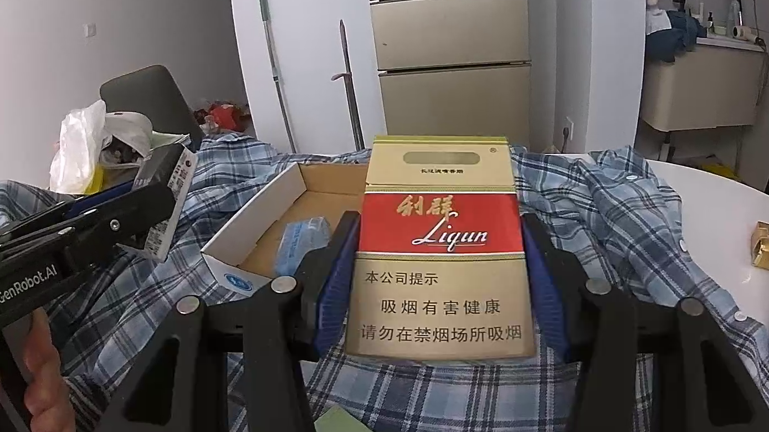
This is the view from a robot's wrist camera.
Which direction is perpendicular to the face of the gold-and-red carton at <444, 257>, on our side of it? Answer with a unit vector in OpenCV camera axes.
[-0.13, -0.48, -0.87]
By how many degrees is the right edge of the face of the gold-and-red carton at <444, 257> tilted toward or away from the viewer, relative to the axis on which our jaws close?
0 degrees
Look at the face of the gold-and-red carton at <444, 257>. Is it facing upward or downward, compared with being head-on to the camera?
Up
